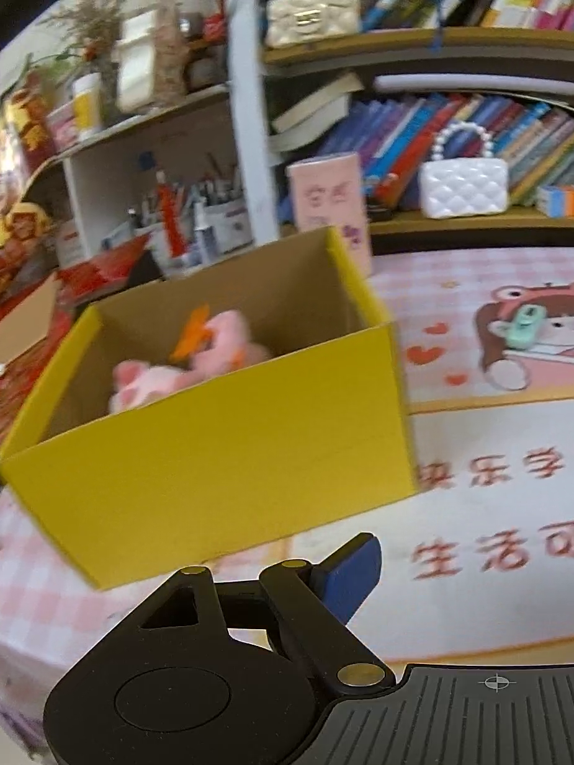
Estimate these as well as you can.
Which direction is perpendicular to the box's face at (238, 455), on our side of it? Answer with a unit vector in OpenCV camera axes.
[0.08, 0.53, -0.84]
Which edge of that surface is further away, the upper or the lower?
lower
